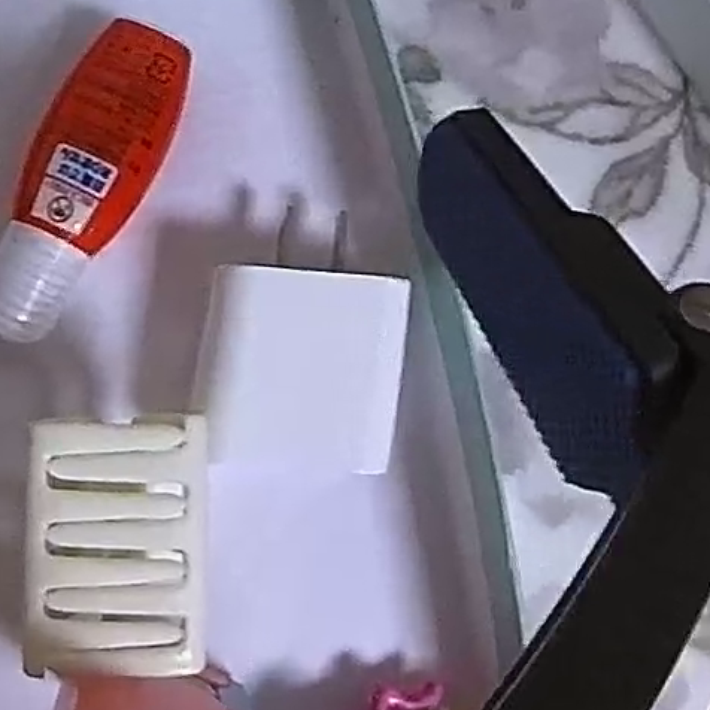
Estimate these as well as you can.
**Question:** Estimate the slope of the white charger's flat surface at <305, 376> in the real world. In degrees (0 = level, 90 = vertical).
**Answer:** 4°

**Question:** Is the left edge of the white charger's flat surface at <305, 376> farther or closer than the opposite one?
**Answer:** Closer

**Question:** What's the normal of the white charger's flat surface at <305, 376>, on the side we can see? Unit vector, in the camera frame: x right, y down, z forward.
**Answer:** x=0.29, y=-0.01, z=-0.96

